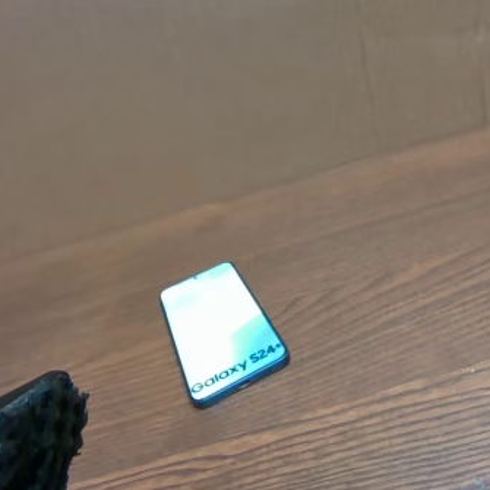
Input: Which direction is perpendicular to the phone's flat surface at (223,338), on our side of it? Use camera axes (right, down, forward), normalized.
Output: x=-0.31, y=-0.82, z=-0.49
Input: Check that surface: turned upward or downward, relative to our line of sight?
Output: up
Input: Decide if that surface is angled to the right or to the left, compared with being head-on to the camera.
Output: left
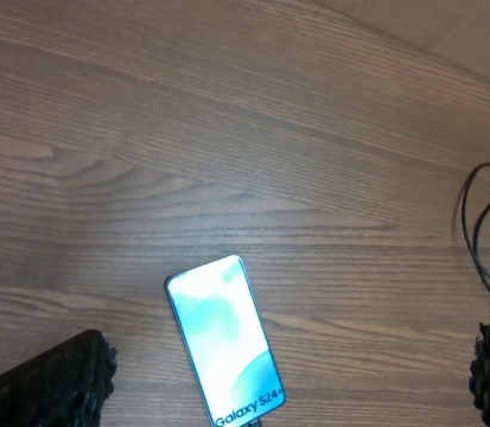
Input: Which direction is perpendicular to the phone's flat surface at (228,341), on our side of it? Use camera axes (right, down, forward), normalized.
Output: x=0.25, y=-0.10, z=-0.96
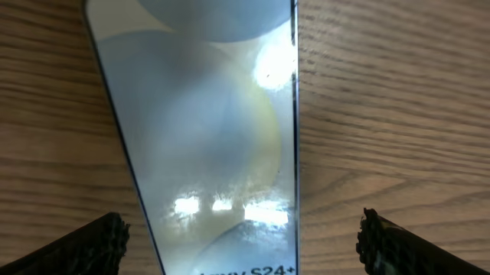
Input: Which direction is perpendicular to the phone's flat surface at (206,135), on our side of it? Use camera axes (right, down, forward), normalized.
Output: x=0.05, y=0.39, z=-0.92
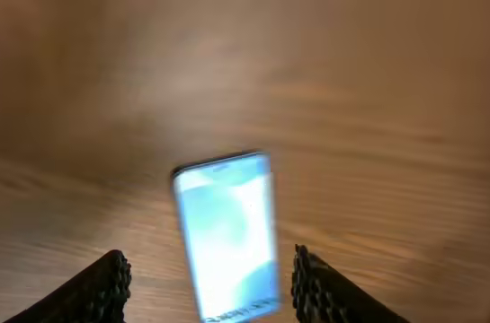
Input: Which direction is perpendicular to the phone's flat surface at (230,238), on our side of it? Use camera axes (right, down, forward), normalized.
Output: x=0.34, y=0.28, z=-0.90
